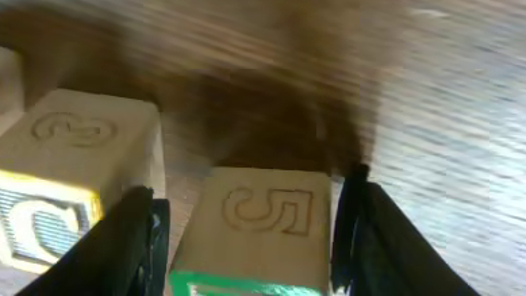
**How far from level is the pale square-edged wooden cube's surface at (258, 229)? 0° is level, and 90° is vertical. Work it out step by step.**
Normal (right, down, forward): x=-0.01, y=-0.78, z=-0.63
Up: x=-0.17, y=0.61, z=-0.77
Result: 89°

